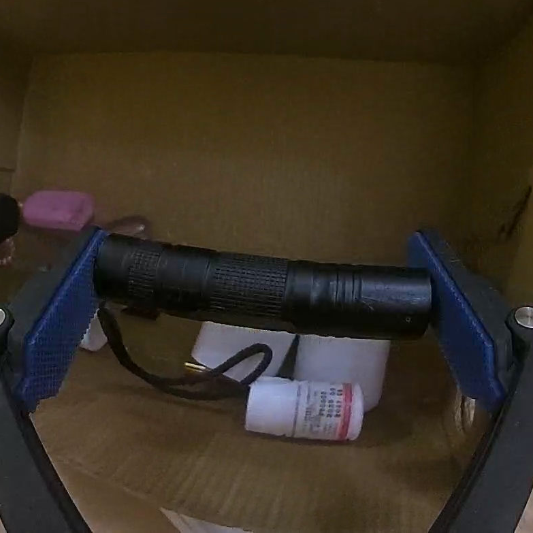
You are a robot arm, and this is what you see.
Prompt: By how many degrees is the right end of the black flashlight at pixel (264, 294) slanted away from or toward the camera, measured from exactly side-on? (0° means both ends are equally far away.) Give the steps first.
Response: Ends: right (437, 307); left (93, 262)
Axis, left to right (right, down, forward): x=0.99, y=0.13, z=-0.06
Result: 4° toward

